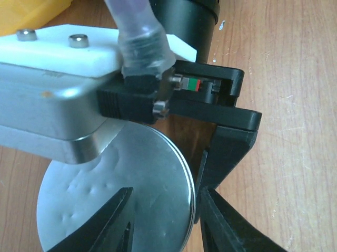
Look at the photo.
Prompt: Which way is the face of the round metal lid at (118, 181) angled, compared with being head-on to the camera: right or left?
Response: Left.

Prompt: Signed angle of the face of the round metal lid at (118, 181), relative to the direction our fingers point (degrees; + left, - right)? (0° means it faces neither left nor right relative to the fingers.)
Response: 11

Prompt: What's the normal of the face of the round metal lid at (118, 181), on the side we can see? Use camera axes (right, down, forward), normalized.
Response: x=-0.15, y=-0.18, z=-0.97

